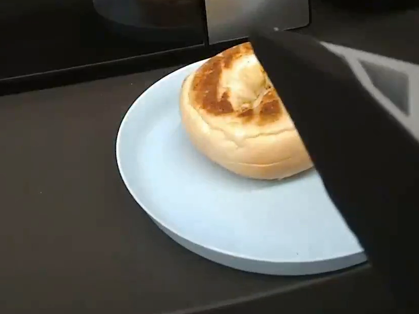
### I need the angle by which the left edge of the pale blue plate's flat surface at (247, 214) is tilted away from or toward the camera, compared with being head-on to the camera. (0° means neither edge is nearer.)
Away by 1°

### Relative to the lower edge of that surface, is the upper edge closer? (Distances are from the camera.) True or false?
False

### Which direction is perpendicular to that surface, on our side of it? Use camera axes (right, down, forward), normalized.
(-0.05, -0.76, -0.65)

